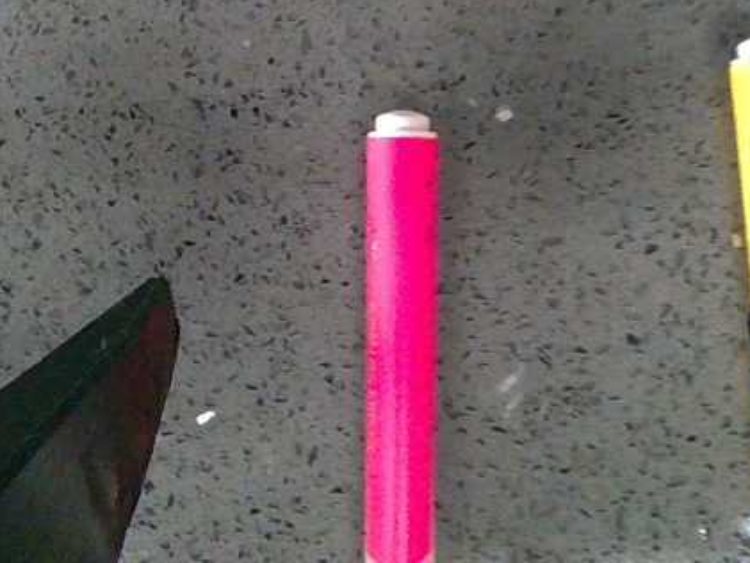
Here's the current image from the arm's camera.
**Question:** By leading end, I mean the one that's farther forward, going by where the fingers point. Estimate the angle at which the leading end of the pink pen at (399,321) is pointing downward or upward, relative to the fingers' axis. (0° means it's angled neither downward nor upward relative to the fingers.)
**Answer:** 59 degrees up.

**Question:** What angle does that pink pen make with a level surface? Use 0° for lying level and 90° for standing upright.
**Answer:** 1 degree.

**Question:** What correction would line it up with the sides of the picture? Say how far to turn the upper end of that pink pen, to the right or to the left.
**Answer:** Turn it 1 degree left.

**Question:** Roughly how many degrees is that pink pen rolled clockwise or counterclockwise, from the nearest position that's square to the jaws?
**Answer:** 0 degrees.

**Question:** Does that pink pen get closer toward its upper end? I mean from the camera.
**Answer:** Yes.

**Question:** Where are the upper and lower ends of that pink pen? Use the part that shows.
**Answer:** (402,111) and (396,562)

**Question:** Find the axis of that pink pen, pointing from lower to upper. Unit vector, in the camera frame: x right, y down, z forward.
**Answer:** x=0.01, y=-0.98, z=-0.17

